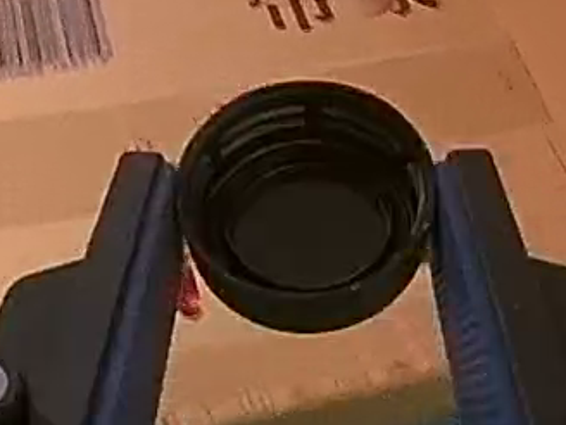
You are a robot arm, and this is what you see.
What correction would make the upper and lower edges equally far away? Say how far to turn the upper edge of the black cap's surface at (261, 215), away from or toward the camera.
turn it toward the camera by 15 degrees
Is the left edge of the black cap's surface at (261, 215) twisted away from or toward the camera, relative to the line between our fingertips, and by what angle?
toward by 3 degrees
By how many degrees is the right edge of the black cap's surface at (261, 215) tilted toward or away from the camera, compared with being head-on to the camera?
away by 1 degree
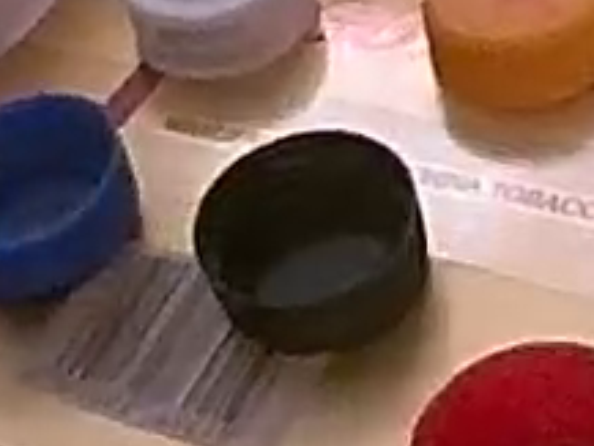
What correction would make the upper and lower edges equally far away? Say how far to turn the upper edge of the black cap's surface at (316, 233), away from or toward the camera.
turn it toward the camera by 26 degrees
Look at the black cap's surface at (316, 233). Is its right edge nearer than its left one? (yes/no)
yes
